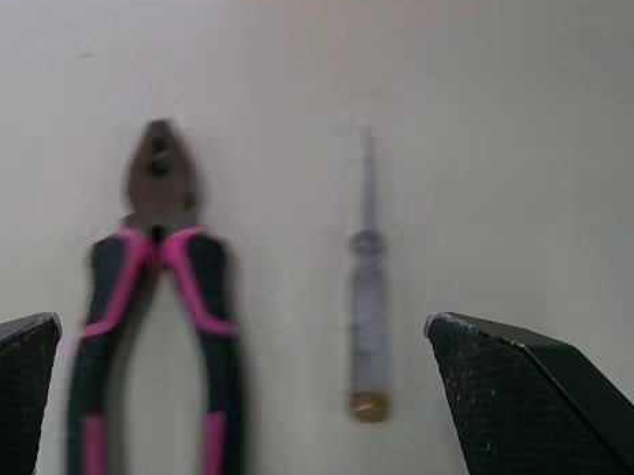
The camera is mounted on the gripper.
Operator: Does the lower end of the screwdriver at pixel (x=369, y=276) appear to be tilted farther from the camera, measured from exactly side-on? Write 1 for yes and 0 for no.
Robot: 0
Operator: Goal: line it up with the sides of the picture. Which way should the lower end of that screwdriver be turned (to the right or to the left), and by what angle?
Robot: 0 degrees
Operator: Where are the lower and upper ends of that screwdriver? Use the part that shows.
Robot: (x=369, y=421) and (x=367, y=129)
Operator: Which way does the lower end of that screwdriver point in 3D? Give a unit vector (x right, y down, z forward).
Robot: (-0.04, 0.77, -0.63)
